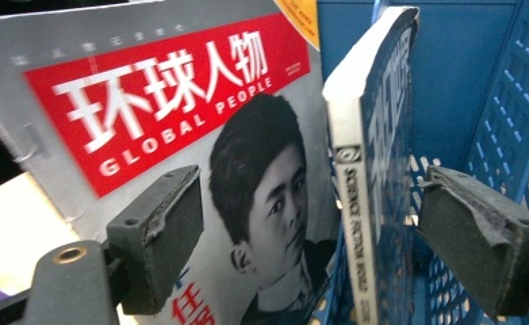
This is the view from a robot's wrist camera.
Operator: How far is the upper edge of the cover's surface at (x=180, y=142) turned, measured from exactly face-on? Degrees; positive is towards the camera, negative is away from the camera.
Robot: 1
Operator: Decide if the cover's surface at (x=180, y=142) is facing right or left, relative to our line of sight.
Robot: right
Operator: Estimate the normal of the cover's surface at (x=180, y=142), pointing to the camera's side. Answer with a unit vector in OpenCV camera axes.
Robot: (0.80, 0.06, -0.60)
